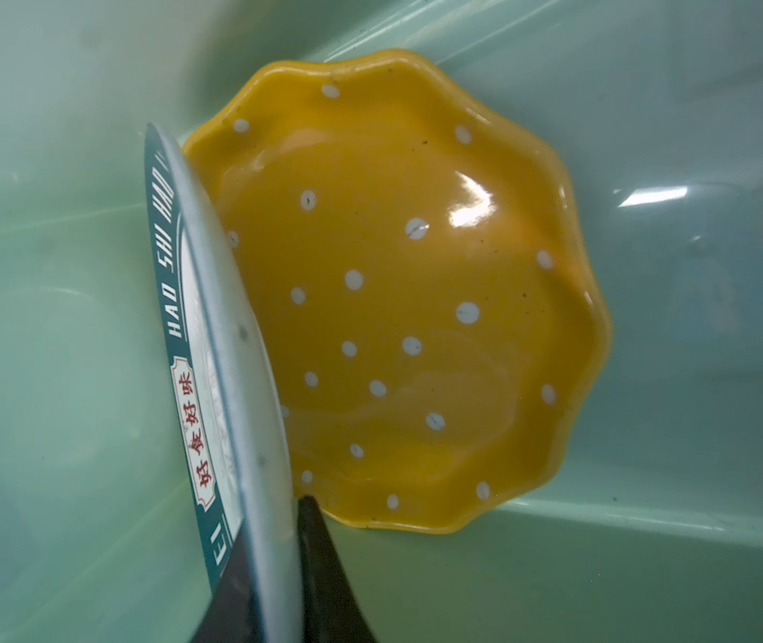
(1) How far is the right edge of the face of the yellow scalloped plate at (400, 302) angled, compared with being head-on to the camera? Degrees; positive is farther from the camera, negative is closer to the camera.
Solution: -13
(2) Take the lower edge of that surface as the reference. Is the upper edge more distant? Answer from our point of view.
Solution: No.
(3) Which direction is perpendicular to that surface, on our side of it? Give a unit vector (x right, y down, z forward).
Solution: (-0.25, 0.34, -0.91)
